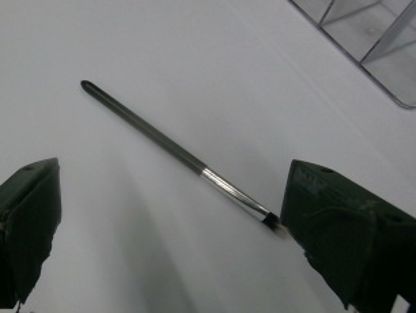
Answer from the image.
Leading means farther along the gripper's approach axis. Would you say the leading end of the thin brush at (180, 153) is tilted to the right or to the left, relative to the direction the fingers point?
left
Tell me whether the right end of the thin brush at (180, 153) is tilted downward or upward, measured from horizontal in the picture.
down
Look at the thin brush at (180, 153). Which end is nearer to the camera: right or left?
right
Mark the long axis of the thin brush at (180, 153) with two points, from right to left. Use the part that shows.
(285, 230) and (82, 82)
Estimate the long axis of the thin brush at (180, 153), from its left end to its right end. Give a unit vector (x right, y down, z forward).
x=0.80, y=0.58, z=-0.15
